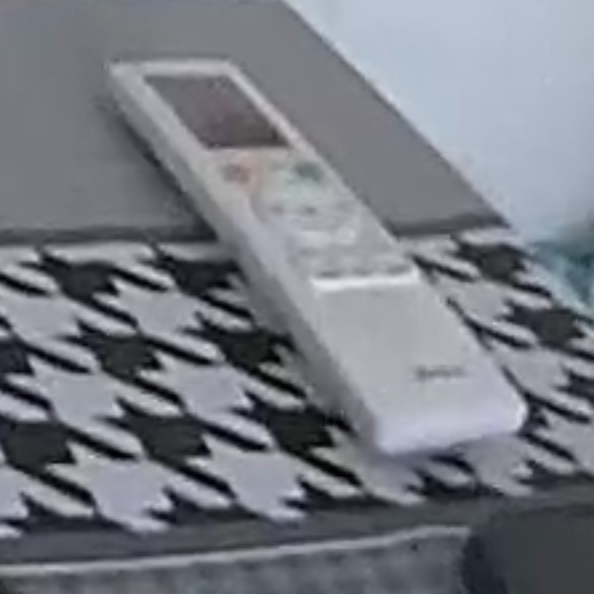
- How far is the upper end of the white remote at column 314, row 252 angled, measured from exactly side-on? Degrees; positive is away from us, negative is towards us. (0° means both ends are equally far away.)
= 46
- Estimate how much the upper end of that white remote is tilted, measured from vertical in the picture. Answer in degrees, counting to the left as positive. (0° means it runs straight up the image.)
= 39
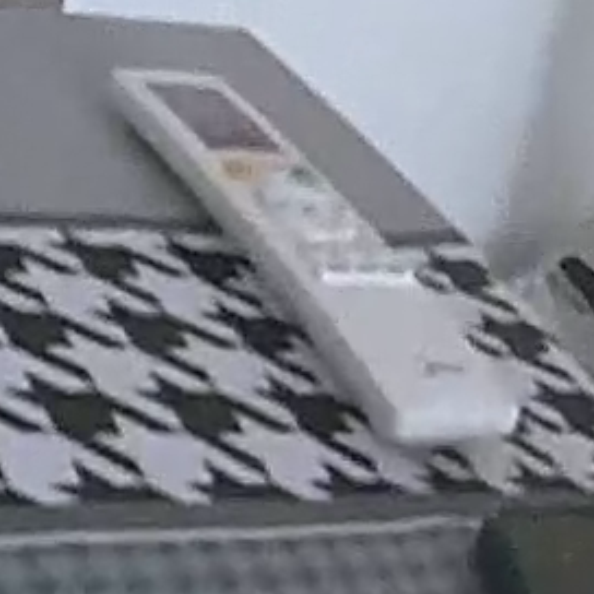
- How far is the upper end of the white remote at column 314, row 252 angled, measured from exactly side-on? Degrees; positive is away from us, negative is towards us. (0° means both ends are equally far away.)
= 46
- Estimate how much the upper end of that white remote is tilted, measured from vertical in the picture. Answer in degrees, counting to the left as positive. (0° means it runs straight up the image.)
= 40
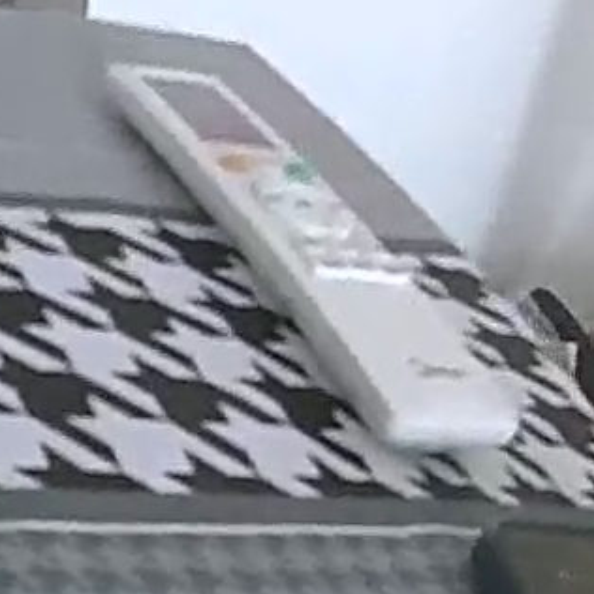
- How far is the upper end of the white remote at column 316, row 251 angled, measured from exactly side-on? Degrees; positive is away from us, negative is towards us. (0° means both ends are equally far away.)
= 46
